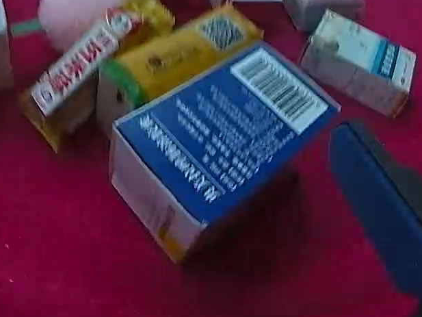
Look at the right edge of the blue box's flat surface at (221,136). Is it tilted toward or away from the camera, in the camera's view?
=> Away from the camera
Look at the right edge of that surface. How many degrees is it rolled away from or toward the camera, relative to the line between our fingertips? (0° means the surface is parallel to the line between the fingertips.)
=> 4° away from the camera
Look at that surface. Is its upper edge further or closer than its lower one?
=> Further
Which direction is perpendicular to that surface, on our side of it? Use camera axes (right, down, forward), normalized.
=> [0.19, -0.46, -0.87]
